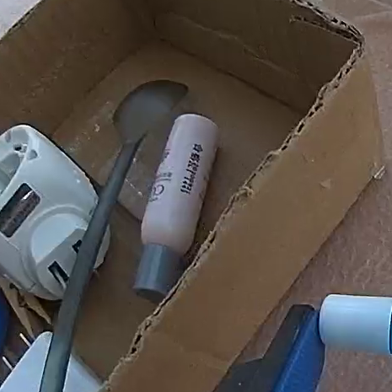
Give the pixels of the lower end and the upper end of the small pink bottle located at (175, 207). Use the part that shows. (154, 301) and (201, 115)
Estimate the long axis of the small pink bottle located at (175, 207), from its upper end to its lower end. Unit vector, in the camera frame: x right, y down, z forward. [-0.24, 0.89, -0.39]
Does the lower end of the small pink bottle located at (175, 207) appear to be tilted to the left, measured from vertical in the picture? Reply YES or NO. YES
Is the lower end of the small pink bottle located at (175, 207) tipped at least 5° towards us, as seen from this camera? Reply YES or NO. YES
